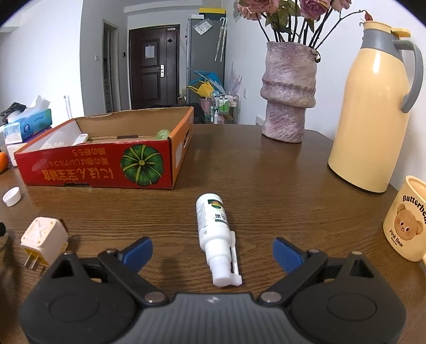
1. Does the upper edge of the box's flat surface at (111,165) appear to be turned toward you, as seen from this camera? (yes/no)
Yes.
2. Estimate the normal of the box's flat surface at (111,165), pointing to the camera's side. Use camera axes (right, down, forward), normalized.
[-0.02, 0.52, -0.85]
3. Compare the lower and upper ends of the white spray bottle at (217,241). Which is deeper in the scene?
The upper end.
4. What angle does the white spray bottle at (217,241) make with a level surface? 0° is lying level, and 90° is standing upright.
10 deg.
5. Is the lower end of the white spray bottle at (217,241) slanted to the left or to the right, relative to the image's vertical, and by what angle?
13 deg to the right.
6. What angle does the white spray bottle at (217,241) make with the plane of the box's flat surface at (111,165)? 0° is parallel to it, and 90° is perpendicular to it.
76 deg.
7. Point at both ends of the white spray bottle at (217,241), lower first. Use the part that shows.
(228,288) and (206,193)
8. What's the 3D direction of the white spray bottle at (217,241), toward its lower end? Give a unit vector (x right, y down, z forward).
[0.18, 0.61, -0.77]
